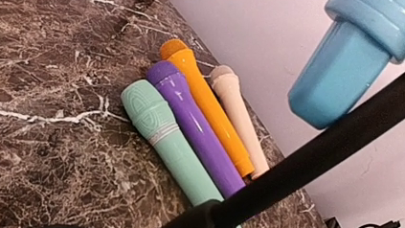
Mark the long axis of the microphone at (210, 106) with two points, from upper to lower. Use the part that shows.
(169, 40) and (248, 174)
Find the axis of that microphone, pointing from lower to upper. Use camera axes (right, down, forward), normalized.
[-0.49, -0.85, 0.19]
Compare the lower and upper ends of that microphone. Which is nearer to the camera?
the lower end
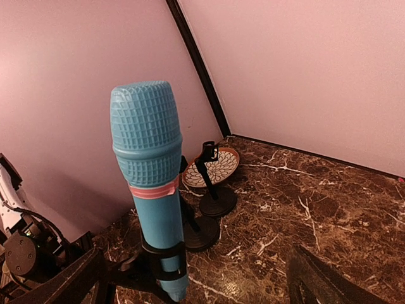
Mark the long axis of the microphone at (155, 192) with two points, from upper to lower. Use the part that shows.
(140, 82) and (179, 300)
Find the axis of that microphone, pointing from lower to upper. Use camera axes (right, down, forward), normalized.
[-0.02, -0.89, -0.45]
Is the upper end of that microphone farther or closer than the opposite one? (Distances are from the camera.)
closer
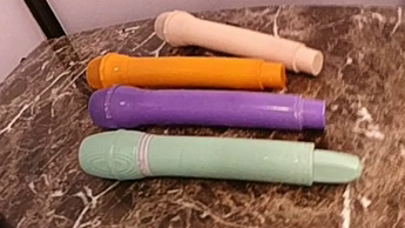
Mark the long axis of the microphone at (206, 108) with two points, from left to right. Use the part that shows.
(88, 110) and (324, 115)
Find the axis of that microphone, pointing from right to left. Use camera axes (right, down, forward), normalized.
[-0.94, 0.00, 0.35]
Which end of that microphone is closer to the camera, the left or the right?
the right end
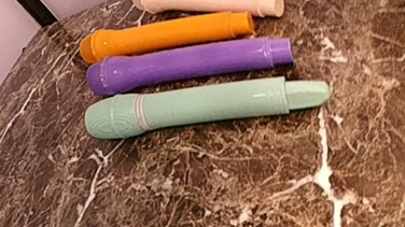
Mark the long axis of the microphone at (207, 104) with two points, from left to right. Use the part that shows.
(86, 125) and (329, 92)
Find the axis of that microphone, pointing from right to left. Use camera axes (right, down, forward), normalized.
[-0.95, 0.14, 0.30]
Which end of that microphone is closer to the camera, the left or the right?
the right end
